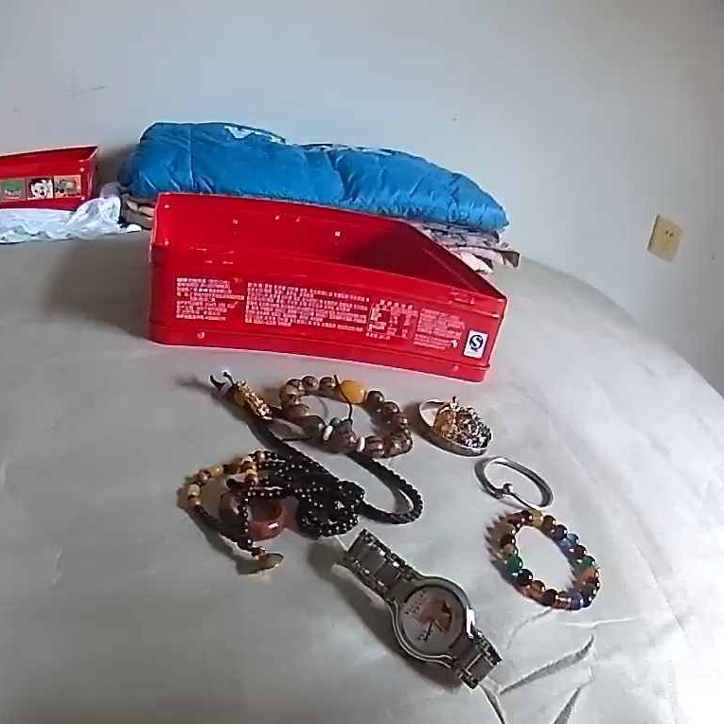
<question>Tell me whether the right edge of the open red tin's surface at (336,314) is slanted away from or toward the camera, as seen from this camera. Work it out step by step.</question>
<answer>Normal (right, down, forward): [0.25, 0.41, -0.87]
Result: away from the camera</answer>
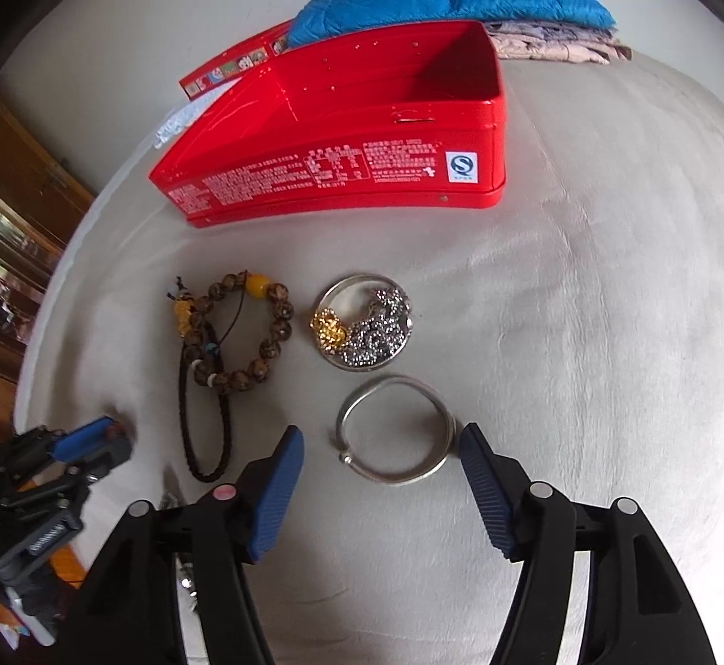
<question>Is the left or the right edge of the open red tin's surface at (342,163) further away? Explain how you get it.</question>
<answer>Normal (right, down, forward): [-0.22, 0.91, -0.35]
Result: the left edge</answer>
